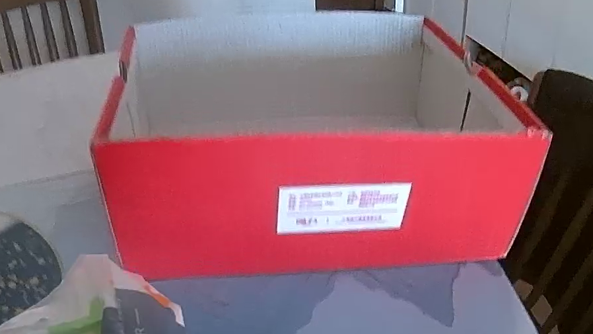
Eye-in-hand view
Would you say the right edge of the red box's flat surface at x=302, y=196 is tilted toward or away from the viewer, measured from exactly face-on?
away from the viewer
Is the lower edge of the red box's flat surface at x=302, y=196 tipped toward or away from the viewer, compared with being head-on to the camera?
away from the viewer
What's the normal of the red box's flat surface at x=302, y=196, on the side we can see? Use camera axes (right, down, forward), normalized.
(0.15, 0.61, -0.78)
